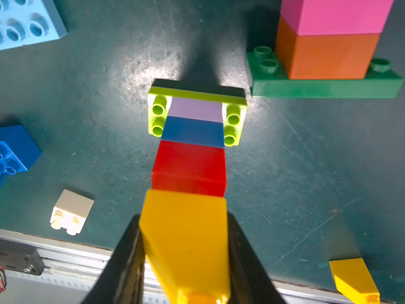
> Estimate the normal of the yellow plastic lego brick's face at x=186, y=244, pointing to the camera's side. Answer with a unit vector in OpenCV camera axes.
x=0.05, y=-0.60, z=-0.80
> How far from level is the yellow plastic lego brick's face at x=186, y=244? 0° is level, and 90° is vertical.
82°
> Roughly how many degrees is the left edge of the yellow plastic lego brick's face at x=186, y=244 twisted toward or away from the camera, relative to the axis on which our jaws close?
2° away from the camera
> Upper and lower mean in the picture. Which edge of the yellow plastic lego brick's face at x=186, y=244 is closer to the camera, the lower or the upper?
the lower edge
